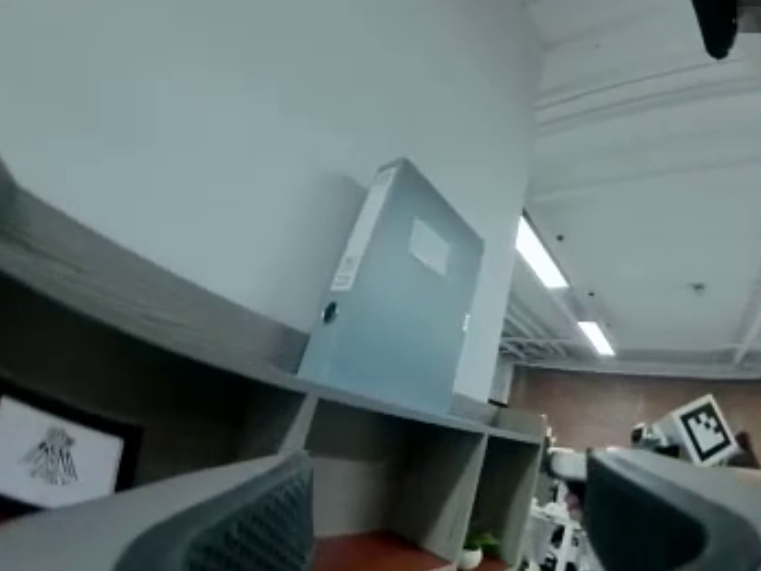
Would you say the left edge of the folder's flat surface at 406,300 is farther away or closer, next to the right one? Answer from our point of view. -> Closer.
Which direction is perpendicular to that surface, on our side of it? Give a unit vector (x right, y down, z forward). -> x=0.66, y=-0.04, z=-0.75
